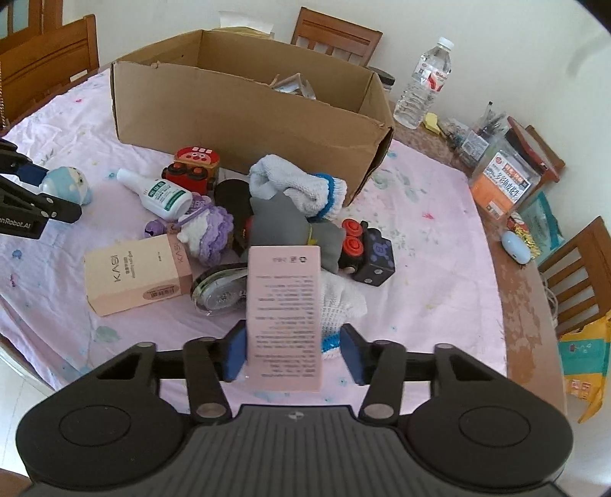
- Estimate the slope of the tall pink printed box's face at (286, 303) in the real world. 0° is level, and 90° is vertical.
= 20°
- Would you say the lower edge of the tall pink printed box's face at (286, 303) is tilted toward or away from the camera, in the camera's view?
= toward
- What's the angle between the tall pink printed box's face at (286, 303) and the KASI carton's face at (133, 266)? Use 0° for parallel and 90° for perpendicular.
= 21°
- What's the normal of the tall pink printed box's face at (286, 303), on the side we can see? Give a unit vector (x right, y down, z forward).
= [0.06, -0.38, -0.92]
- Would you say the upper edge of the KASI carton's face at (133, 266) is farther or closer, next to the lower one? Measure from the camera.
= farther
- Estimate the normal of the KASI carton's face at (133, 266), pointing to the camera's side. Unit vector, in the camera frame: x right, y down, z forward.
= [0.30, -0.60, -0.75]
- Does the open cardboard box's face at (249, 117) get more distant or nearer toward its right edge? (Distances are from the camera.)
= nearer
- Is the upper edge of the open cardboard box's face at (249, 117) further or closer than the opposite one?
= closer
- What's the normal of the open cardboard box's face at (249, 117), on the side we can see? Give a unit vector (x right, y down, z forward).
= [-0.19, 0.76, -0.62]
